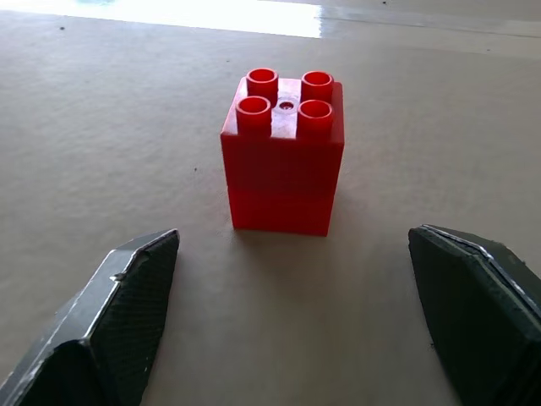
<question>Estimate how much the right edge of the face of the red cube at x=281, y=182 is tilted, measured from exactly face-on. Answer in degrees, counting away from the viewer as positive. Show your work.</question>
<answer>Normal (right, down, forward): (-0.10, 0.69, -0.72)
Result: -5</answer>
